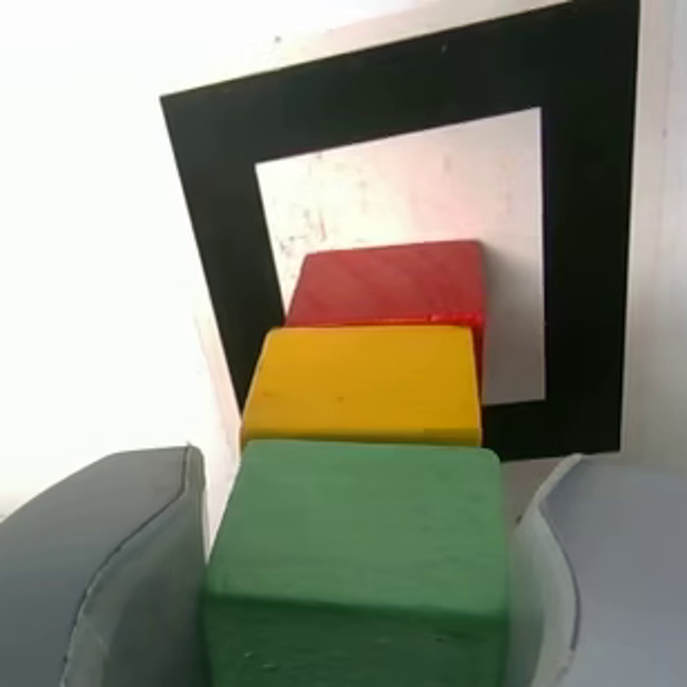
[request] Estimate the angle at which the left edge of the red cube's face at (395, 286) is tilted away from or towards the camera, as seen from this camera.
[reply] away from the camera by 5 deg
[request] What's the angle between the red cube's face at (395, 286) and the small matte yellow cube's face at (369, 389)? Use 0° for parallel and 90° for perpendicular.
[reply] 1 deg
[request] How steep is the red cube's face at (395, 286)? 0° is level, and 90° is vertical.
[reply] 89 deg
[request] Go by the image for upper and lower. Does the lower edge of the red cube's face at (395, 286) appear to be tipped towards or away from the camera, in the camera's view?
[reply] towards the camera
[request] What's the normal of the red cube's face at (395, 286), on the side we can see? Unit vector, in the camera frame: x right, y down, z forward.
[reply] [-0.06, -0.88, -0.46]
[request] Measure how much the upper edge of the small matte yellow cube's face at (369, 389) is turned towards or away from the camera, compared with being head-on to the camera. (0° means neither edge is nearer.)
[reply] away from the camera by 59 deg
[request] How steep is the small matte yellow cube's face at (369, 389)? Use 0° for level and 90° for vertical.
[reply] 88 deg
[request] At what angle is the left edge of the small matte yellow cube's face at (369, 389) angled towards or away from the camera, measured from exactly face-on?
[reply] away from the camera by 3 deg
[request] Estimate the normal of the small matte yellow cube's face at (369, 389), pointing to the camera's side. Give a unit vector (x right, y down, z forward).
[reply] [-0.04, -0.88, -0.47]
